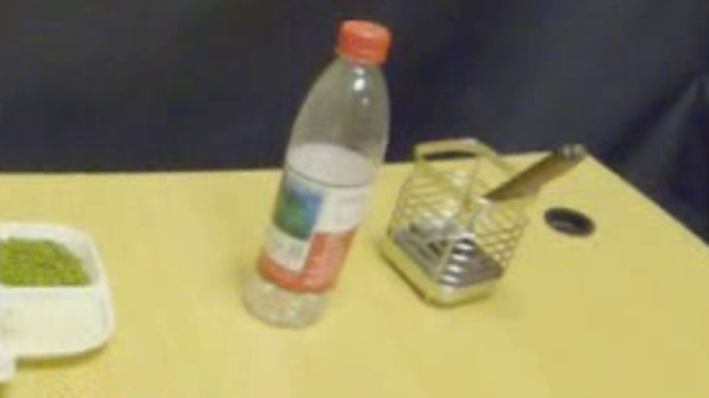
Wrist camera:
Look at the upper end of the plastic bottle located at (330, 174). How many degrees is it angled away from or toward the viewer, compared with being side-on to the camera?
Toward the viewer by 18 degrees.
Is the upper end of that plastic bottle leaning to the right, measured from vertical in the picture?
Yes.
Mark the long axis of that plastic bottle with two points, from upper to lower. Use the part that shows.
(366, 21) and (278, 325)
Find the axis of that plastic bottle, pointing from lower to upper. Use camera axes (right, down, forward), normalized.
x=0.25, y=-0.91, z=-0.32
